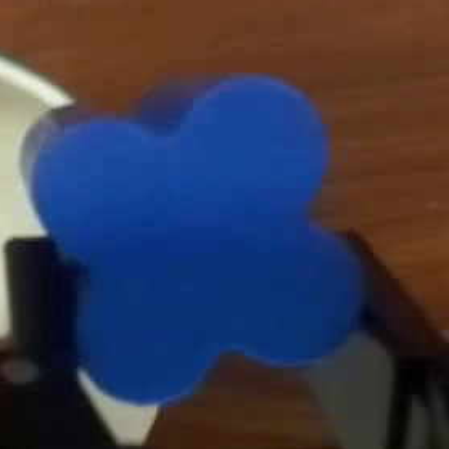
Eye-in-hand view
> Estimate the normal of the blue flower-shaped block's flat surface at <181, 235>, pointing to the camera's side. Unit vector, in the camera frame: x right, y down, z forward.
[0.21, 0.15, -0.97]
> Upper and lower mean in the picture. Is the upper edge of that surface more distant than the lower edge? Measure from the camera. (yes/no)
No
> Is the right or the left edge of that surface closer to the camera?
Left
